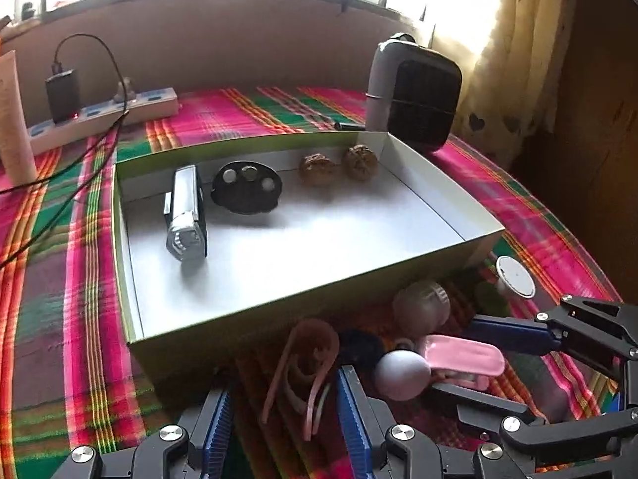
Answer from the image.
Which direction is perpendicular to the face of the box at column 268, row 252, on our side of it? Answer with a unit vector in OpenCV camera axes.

(0.20, -0.74, -0.65)

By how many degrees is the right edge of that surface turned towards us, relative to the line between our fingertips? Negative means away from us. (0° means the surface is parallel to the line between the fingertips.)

-6

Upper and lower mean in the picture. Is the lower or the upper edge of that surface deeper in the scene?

The upper edge.

